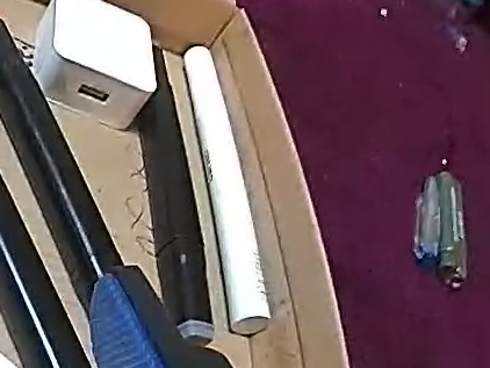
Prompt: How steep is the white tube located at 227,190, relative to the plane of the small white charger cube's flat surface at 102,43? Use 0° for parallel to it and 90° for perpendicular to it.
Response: 2°

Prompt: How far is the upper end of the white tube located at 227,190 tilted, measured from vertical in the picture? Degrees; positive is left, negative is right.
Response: 11

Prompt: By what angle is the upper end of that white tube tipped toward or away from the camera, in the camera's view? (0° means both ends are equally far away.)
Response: Away by 38°

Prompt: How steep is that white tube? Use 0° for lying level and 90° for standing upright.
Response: 1°

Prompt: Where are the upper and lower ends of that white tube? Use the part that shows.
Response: 194,46 and 251,335

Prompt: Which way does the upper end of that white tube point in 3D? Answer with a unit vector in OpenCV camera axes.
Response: x=-0.19, y=-0.78, z=0.60

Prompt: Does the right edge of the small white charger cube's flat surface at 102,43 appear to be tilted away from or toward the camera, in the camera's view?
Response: Away

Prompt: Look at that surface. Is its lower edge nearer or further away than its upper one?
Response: Nearer

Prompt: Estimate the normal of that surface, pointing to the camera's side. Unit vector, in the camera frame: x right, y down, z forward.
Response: x=0.61, y=-0.54, z=-0.58

